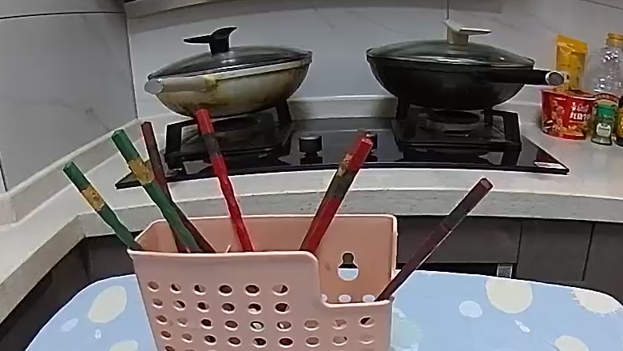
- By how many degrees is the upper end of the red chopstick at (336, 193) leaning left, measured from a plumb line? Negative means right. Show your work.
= Ends: upper (367, 135); lower (305, 252)
Axis, lower to upper (right, down, forward): [0.40, -0.84, -0.36]
Up: [-0.05, -0.96, -0.28]
Result: -27
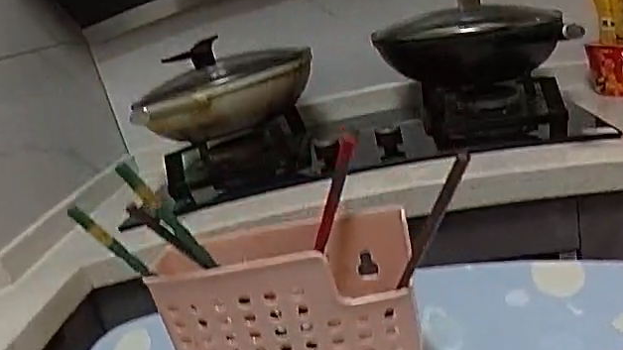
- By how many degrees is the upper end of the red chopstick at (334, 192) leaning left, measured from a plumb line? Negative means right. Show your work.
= Ends: upper (350, 133); lower (319, 251)
Axis, lower to upper (right, down, forward): [0.22, -0.92, -0.32]
Up: [-0.24, -0.94, -0.25]
Result: -26
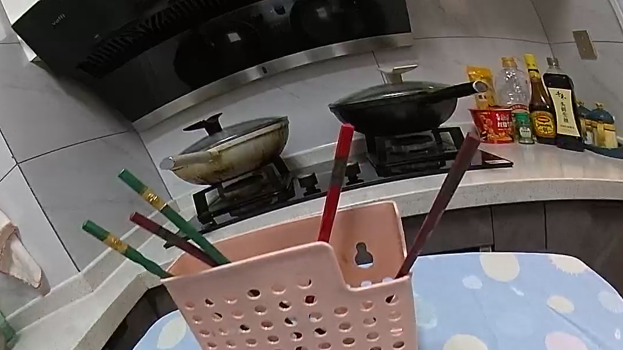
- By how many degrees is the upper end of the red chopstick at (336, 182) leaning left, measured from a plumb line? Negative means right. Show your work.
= Ends: upper (348, 123); lower (323, 241)
Axis, lower to upper (right, down, forward): [0.17, -0.94, -0.28]
Up: [-0.29, -0.94, -0.16]
Result: -27
